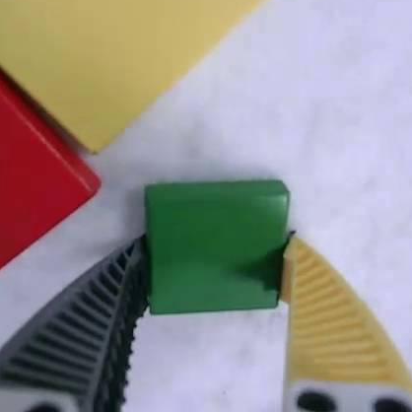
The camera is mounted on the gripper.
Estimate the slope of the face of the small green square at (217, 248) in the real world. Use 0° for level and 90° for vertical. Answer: 5 deg.
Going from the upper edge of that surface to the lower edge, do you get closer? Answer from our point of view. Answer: No.
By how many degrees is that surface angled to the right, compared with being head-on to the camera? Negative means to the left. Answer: 6
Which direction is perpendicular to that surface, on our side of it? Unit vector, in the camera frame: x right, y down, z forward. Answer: x=0.07, y=0.46, z=-0.88
